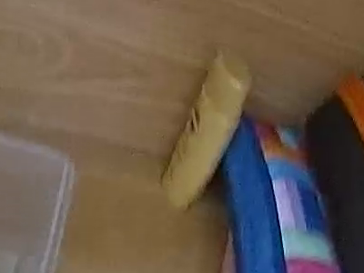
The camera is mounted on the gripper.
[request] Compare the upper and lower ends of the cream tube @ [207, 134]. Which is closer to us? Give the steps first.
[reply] Ends: lower [172, 207]; upper [236, 59]
Axis, upper to lower (right, down, forward): (-0.36, 0.77, 0.53)
Result: Upper
